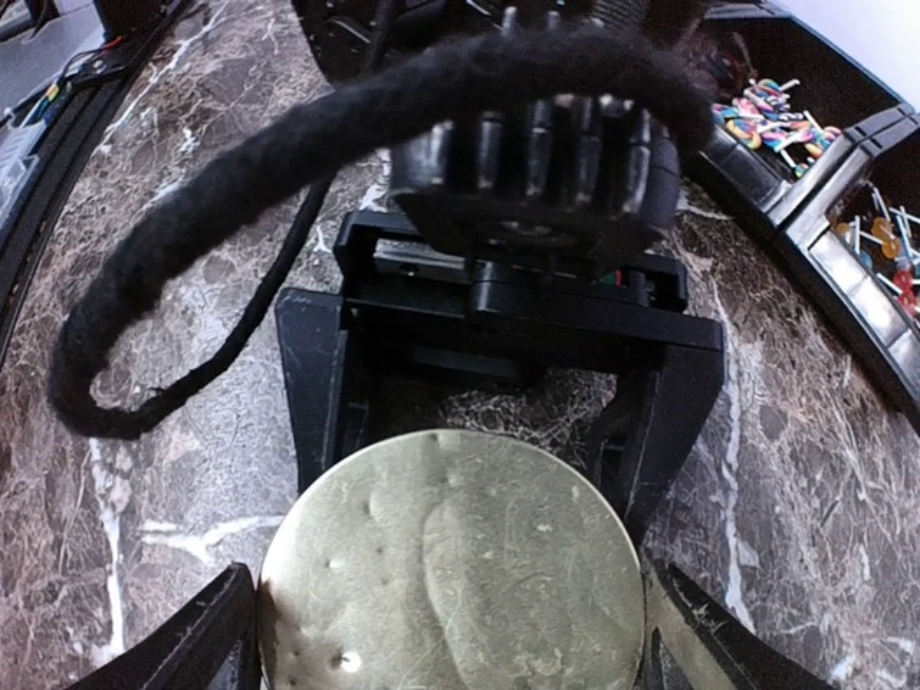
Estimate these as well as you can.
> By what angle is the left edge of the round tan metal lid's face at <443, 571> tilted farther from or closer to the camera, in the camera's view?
0 degrees.
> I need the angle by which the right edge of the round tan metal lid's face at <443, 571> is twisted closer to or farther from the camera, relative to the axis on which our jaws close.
1 degree farther.
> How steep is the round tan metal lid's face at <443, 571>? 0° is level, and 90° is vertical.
3 degrees.
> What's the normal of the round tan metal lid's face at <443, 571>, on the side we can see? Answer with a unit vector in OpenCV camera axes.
x=0.03, y=-0.44, z=-0.90
